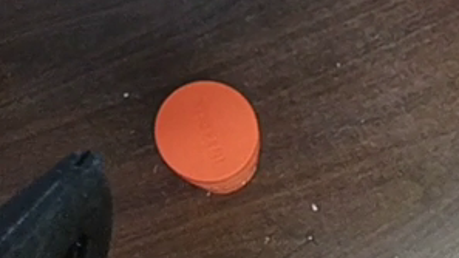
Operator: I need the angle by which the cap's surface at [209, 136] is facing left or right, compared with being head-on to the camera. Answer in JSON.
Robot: {"direction": "left", "degrees": 5}
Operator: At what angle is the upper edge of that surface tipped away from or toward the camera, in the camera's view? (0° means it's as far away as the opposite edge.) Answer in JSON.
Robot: {"direction": "away", "degrees": 9}
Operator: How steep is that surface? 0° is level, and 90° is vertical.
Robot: 1°
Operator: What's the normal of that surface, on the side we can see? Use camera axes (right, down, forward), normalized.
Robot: [-0.05, -0.17, -0.98]
